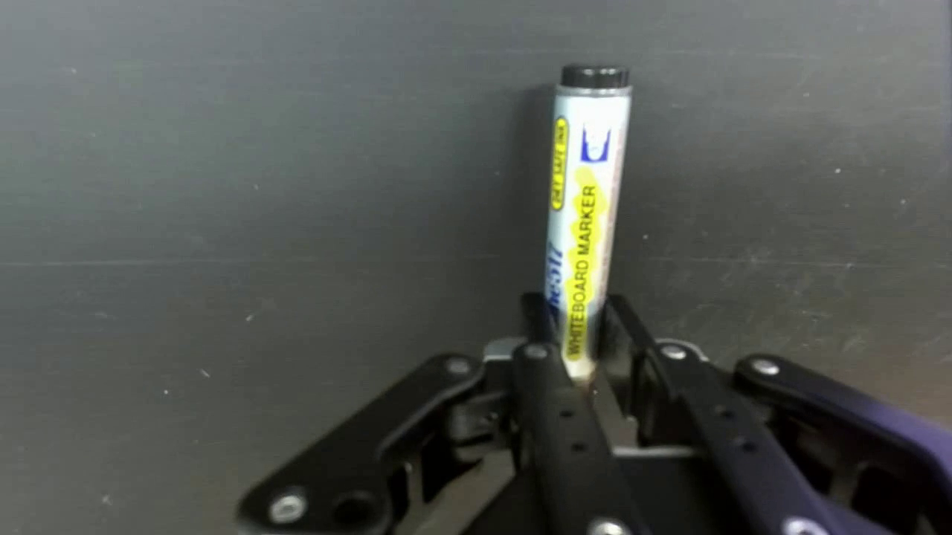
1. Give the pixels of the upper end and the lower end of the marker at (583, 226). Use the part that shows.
(595, 65) and (571, 379)
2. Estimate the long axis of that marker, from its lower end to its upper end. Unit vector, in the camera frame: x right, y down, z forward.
[-0.01, -0.90, -0.43]
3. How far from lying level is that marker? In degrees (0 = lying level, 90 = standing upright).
1°
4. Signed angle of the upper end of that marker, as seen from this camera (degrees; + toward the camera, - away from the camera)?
23
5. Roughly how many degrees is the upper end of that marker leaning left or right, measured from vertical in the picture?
right by 4°
